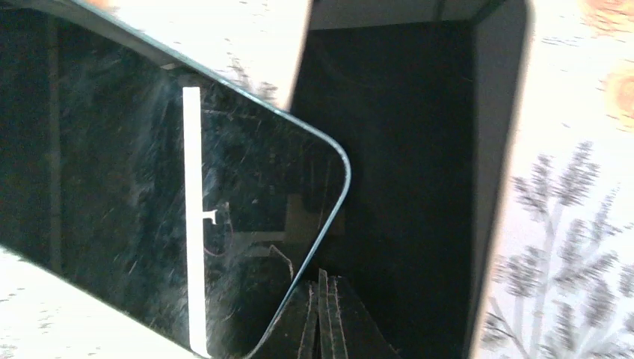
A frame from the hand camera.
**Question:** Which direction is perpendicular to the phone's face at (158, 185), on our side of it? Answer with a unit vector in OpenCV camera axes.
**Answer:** x=0.06, y=0.01, z=-1.00

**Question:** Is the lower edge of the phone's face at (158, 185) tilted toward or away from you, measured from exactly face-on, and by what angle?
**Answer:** 2° away from me

